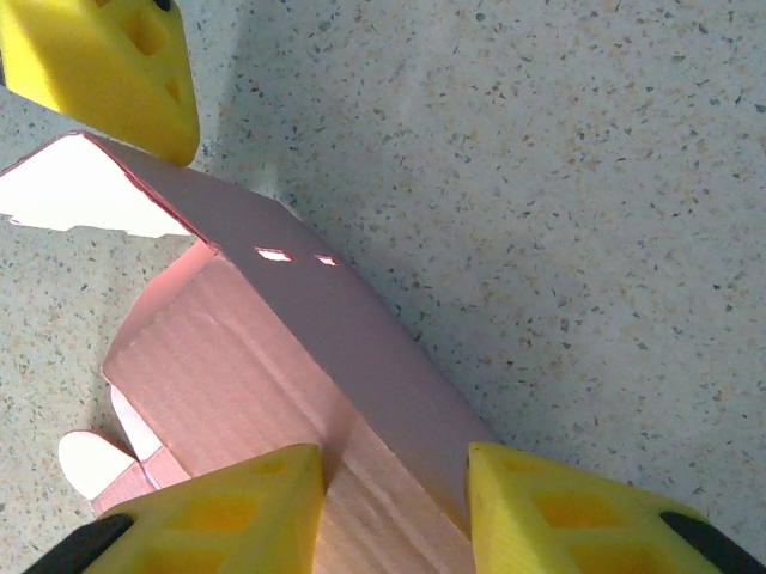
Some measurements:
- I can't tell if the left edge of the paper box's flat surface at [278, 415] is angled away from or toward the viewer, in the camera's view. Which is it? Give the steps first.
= Normal (right, down, forward): [-0.16, 0.04, -0.99]
Result: away from the viewer
